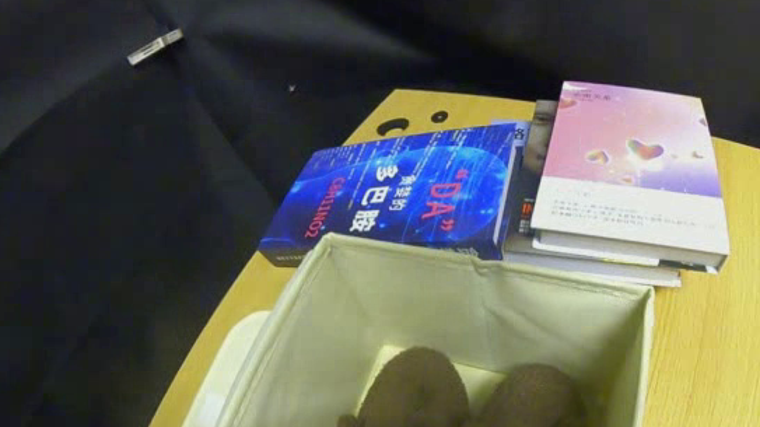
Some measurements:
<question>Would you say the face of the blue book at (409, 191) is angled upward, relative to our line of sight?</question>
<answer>yes</answer>
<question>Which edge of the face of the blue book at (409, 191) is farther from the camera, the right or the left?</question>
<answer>left</answer>
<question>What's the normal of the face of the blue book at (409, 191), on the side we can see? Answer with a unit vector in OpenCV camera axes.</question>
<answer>(-0.43, -0.64, -0.64)</answer>
